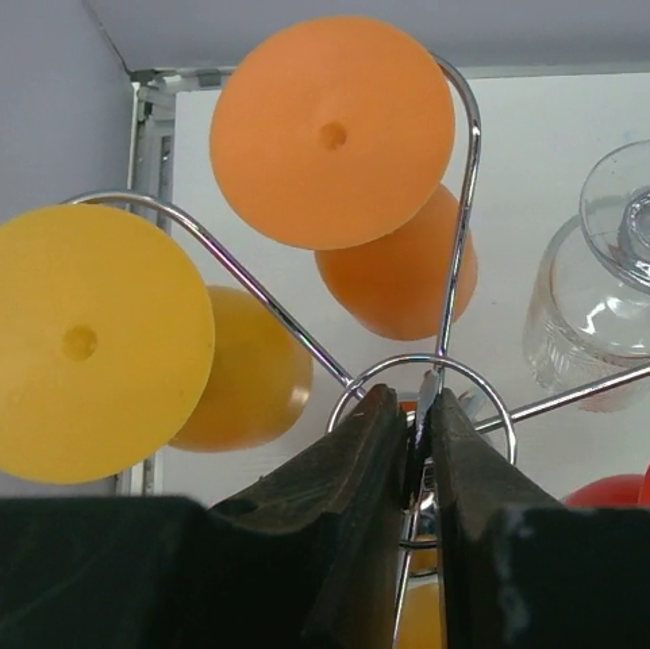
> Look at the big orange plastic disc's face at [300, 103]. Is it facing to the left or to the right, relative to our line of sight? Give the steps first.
Normal (right, down, forward): (-0.26, -0.30, -0.92)
Result: To the left.
